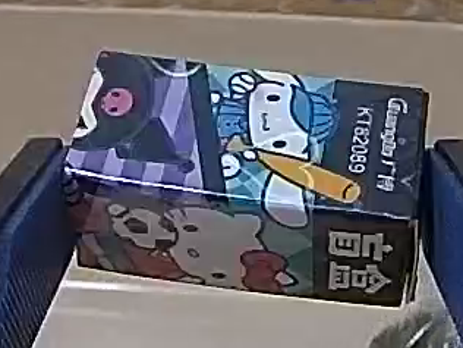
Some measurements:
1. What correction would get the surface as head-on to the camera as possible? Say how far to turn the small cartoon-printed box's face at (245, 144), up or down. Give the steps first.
Normal (right, down, forward): [-0.02, -0.57, -0.82]
Result: turn it down by 36 degrees
